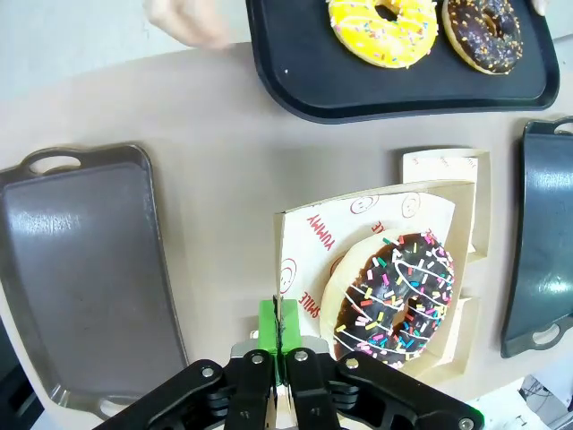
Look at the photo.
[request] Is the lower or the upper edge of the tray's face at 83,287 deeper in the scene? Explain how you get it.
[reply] Normal (right, down, forward): x=0.07, y=0.18, z=-0.98
Result: the lower edge
